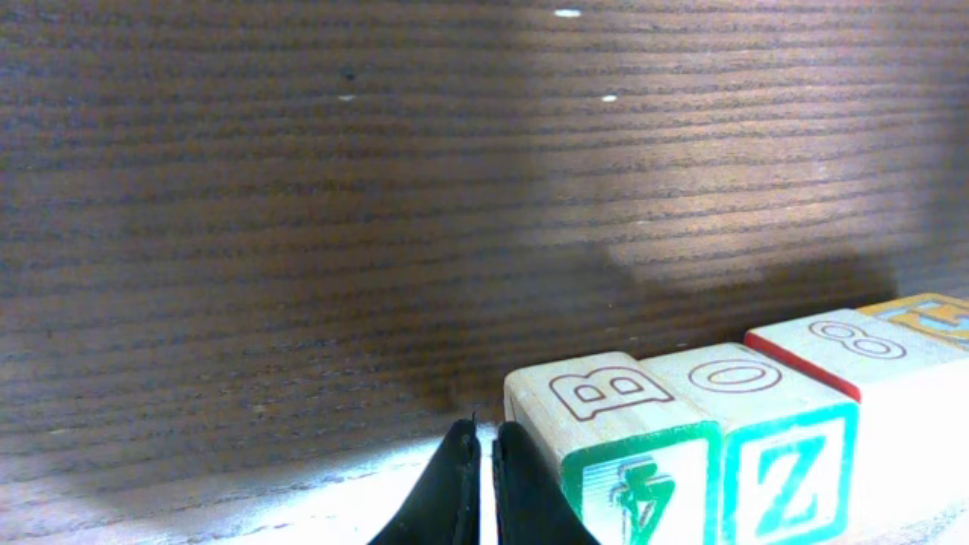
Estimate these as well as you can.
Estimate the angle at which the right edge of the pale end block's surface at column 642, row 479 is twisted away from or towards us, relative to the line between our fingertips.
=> Away by 14 degrees.
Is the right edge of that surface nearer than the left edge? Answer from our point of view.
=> No.
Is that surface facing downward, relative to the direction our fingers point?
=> No.
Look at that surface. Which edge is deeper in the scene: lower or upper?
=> Lower.
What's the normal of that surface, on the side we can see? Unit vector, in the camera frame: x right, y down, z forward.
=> [0.24, 0.19, -0.95]
